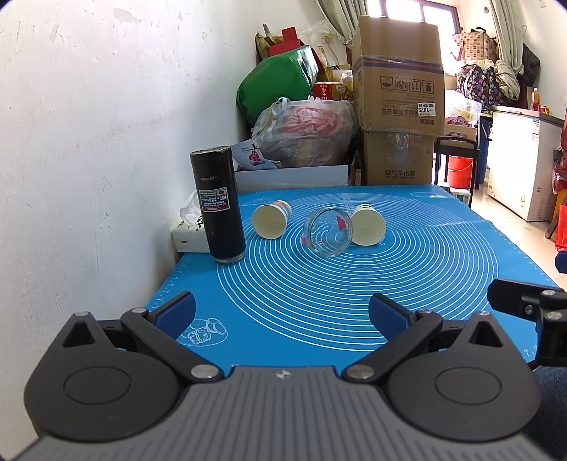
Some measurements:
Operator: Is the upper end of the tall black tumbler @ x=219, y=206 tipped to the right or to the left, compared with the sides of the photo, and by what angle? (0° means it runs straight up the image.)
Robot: 12 deg left.
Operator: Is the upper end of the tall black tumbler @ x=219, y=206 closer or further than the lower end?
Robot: Closer.
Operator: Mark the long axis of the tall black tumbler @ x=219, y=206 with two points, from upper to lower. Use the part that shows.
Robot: x=208, y=148 and x=232, y=263
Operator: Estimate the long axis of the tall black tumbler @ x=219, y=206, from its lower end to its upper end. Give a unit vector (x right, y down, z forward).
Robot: x=-0.11, y=-0.89, z=-0.44
